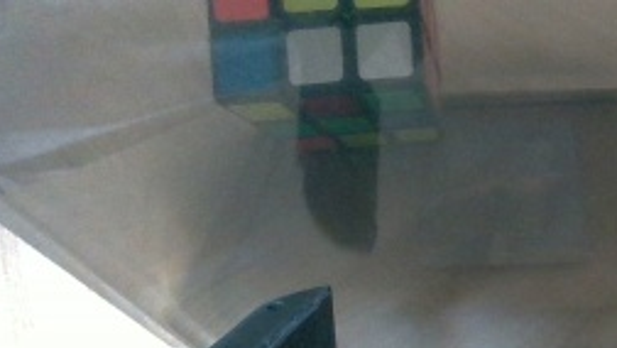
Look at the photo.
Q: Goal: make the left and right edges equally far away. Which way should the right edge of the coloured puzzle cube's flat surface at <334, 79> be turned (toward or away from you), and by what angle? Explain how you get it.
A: Normal (right, down, forward): [-0.23, 0.69, -0.69]
Result: turn it away from me by 15 deg
